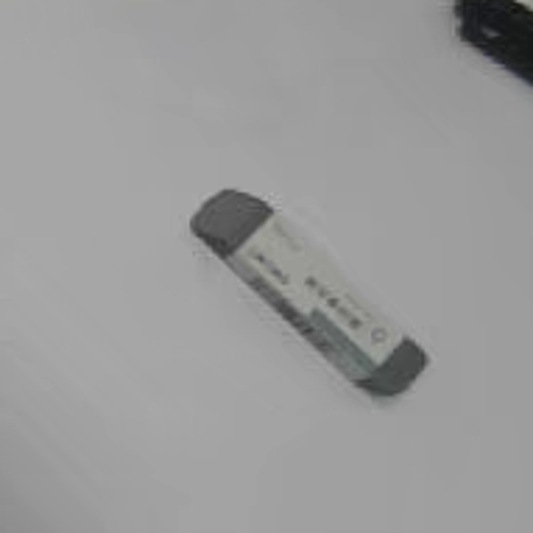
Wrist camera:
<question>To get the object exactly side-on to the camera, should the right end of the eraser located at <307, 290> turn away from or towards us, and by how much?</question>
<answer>turn it towards us by 8 deg</answer>
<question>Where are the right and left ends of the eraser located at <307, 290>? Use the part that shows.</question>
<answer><410, 384> and <208, 201></answer>
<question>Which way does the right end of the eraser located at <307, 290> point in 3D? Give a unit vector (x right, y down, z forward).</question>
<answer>[0.72, 0.69, 0.10]</answer>
